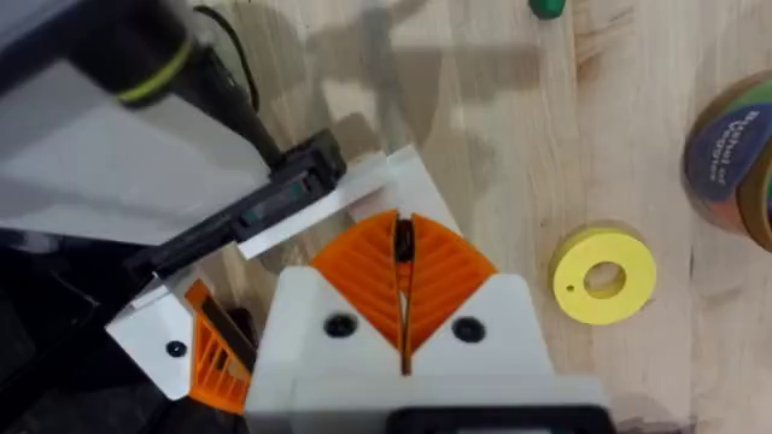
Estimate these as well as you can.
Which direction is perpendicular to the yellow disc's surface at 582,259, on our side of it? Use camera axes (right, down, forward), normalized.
x=-0.03, y=0.31, z=-0.95
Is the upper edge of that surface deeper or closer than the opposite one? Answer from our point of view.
closer
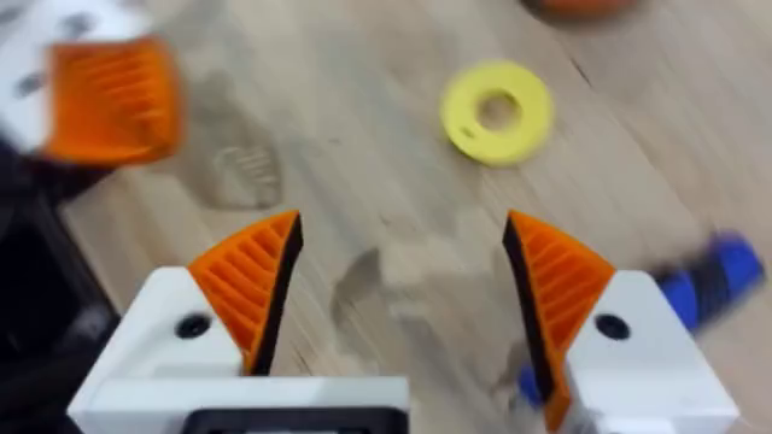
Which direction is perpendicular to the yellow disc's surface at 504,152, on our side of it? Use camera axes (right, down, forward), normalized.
x=-0.09, y=-0.12, z=-0.99
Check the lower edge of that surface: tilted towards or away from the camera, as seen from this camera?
towards the camera
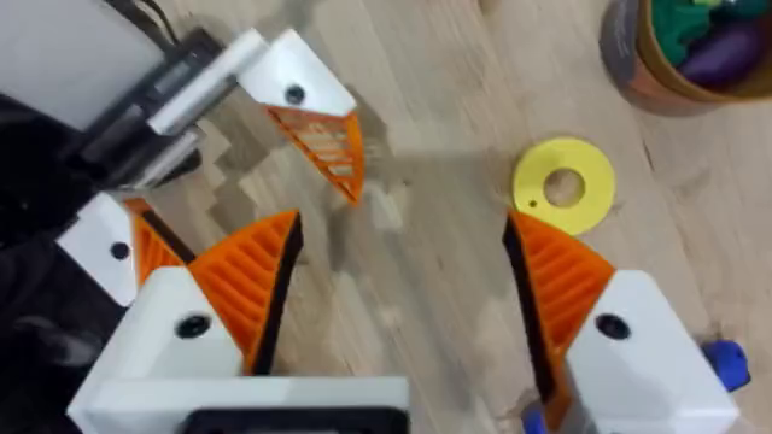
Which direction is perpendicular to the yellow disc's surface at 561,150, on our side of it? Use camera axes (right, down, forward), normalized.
x=-0.06, y=0.13, z=-0.99
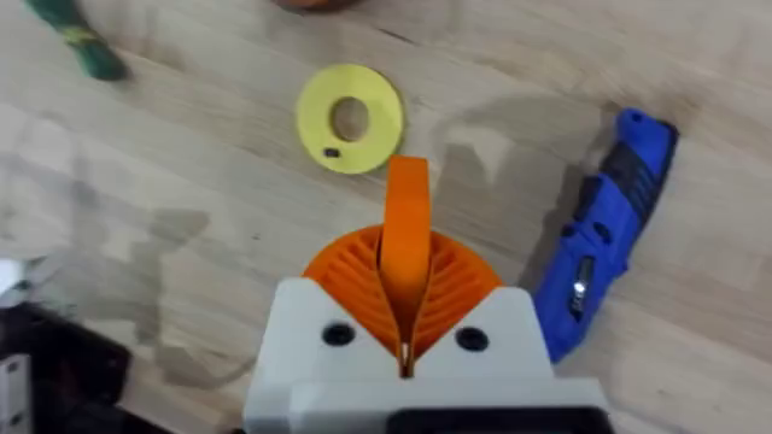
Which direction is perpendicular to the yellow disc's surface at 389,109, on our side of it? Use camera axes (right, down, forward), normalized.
x=-0.17, y=0.23, z=-0.96
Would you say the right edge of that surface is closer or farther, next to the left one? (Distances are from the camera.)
closer
